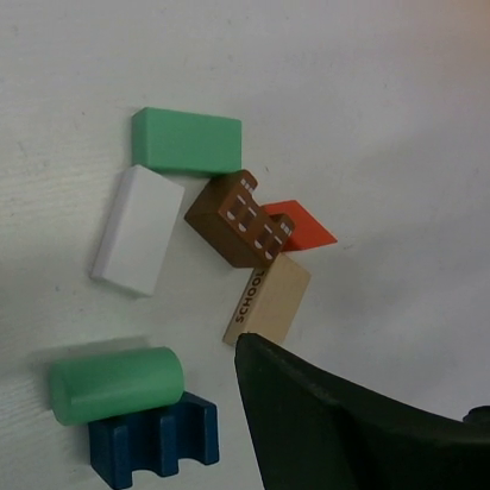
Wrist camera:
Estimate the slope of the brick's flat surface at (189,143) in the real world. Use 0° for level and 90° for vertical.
3°.
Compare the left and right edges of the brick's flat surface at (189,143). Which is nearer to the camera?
The left edge.
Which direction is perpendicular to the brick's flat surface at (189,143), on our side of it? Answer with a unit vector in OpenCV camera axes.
x=0.64, y=0.01, z=-0.76
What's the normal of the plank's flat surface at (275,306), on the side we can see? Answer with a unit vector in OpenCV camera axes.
x=0.73, y=0.13, z=-0.67
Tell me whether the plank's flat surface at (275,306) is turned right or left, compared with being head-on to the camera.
Right.
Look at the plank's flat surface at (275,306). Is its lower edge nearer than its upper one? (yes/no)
No.
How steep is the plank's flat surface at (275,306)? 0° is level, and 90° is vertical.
11°.
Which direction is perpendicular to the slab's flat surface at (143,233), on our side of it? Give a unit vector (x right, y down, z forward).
x=0.53, y=-0.01, z=-0.85
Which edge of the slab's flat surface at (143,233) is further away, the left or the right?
The right edge.
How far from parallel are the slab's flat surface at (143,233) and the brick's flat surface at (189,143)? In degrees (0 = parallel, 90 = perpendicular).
8°.
